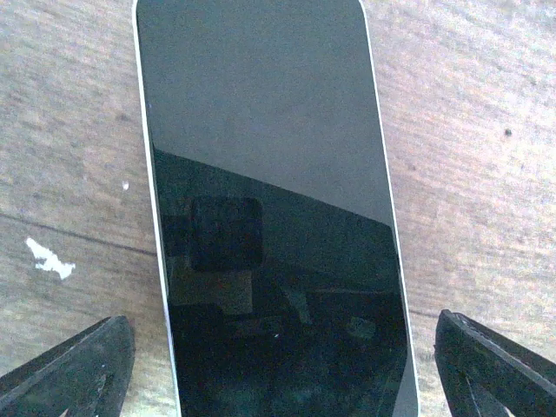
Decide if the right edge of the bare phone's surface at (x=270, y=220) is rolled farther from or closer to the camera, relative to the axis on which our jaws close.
Farther from the camera
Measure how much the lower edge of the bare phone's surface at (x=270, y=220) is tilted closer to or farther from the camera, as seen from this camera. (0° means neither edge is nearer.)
Closer to the camera by 2 deg
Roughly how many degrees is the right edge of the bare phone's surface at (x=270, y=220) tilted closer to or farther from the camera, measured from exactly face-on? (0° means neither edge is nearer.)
Farther from the camera by 9 deg
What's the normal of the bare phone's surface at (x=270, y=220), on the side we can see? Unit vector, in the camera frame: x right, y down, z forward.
[0.18, -0.07, -0.98]
